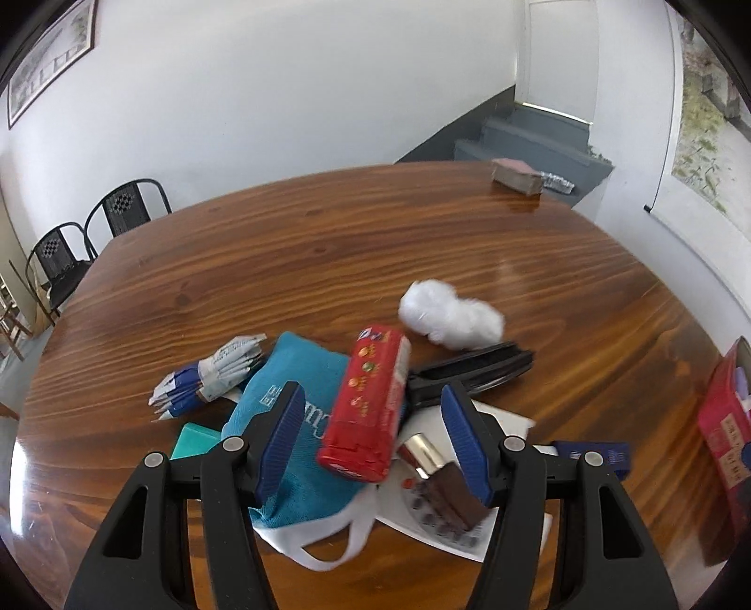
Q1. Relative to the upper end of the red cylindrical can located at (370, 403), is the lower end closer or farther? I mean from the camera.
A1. closer

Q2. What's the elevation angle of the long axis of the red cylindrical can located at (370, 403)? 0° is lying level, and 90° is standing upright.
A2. 5°

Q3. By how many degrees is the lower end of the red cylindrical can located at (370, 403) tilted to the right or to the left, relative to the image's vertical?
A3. 15° to the left

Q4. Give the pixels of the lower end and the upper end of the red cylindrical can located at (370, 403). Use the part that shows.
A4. (349, 478) and (389, 327)

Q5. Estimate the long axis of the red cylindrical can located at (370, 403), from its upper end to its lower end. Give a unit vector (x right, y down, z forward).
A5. x=-0.20, y=0.60, z=-0.77

